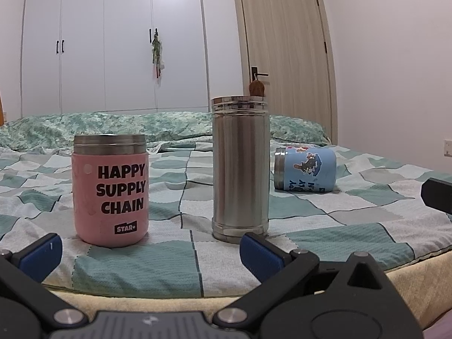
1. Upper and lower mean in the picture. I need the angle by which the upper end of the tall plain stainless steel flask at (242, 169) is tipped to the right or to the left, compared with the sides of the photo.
0°.
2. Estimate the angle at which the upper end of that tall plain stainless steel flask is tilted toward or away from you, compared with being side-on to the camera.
Toward by 7°.
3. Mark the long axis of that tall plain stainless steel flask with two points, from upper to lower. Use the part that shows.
(239, 96) and (241, 243)
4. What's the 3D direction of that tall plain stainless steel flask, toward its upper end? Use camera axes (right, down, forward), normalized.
(-0.02, -0.99, -0.11)
